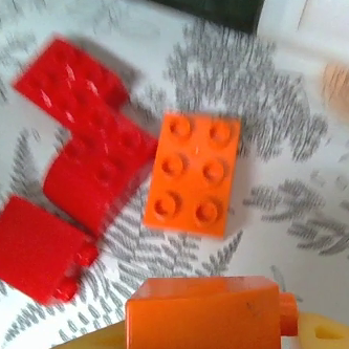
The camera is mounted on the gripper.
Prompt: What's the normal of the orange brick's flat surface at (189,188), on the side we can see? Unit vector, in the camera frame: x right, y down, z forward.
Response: [-0.12, -0.25, -0.96]

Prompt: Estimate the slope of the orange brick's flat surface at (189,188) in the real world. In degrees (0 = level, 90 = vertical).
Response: 1 degree.

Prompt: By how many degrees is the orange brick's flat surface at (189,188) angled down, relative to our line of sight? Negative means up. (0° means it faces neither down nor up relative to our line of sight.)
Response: -13

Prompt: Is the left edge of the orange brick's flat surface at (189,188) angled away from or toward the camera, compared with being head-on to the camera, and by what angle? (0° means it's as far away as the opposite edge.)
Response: 5 degrees away.

